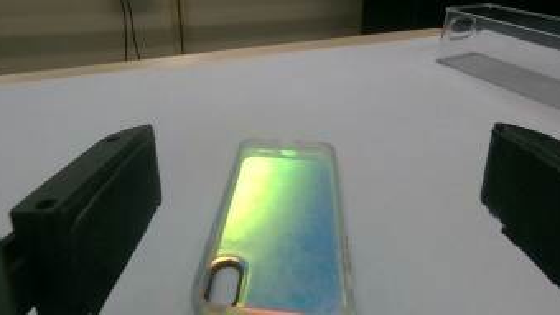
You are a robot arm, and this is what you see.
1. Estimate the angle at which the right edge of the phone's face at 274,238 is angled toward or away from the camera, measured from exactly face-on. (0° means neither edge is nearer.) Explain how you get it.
Normal (right, down, forward): x=0.04, y=-0.81, z=-0.58
Result: 3 degrees away from the camera
